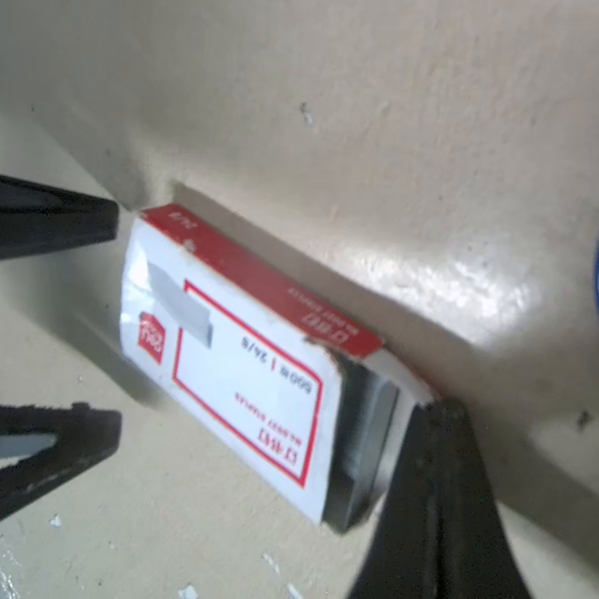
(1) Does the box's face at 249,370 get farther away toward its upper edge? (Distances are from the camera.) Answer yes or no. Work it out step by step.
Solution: Normal (right, down, forward): (-0.65, 0.32, -0.69)
Result: No
